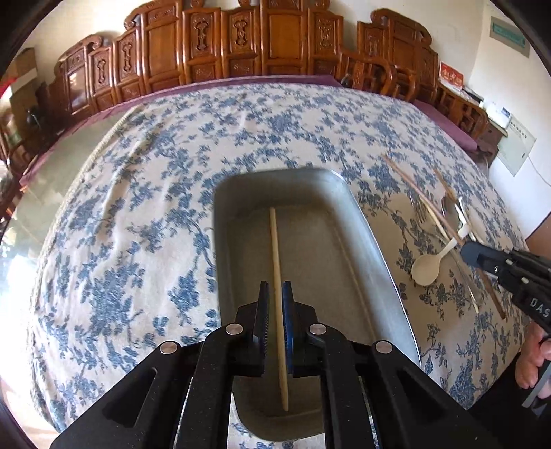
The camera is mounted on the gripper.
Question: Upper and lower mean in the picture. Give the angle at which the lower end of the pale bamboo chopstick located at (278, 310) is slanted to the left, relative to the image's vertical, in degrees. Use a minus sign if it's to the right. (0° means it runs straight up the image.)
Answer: -3

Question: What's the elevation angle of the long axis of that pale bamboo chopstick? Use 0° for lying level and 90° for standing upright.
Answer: 0°

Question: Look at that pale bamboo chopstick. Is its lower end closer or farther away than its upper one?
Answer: closer

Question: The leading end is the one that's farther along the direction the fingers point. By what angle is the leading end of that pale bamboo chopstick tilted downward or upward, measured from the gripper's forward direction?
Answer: 41° upward

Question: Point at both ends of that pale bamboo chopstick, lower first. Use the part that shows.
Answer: (285, 411) and (272, 207)

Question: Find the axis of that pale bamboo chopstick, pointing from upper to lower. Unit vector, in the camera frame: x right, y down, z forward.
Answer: x=0.05, y=0.80, z=-0.59

